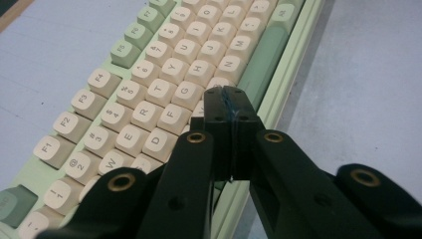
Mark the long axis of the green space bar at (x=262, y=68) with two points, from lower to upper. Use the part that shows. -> (x=247, y=105) and (x=278, y=27)
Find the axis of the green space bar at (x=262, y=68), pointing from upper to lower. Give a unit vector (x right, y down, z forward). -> [-0.40, 0.86, -0.33]
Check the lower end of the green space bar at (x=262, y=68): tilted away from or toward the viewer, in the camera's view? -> Toward
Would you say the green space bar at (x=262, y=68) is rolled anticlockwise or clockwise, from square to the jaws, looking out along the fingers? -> Clockwise
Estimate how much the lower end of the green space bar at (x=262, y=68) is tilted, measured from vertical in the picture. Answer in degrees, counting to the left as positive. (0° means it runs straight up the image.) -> 22
